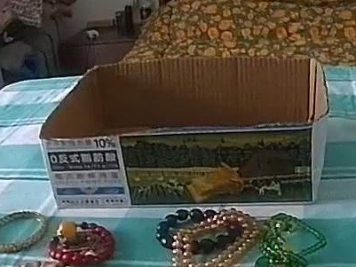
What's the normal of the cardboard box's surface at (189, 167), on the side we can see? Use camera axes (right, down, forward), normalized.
x=-0.16, y=0.42, z=-0.89
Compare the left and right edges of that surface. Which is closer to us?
The right edge.
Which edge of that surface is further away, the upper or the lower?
The lower edge.
